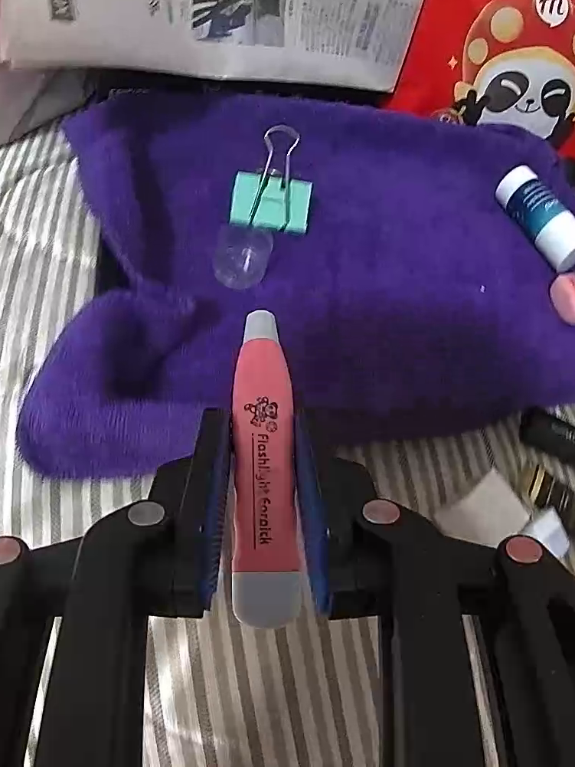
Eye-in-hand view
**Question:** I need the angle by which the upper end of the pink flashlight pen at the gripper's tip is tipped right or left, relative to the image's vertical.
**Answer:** left by 2°

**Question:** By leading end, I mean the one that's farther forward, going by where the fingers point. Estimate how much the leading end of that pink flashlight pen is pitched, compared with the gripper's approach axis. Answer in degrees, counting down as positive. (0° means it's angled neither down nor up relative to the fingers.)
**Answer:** -42

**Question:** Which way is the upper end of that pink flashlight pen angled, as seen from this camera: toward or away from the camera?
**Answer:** away

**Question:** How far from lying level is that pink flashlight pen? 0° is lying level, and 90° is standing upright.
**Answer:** 4°

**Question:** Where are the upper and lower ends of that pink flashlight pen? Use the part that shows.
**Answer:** (259, 310) and (268, 627)

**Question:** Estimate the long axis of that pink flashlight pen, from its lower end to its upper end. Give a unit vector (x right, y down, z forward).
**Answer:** (-0.05, -0.92, 0.38)

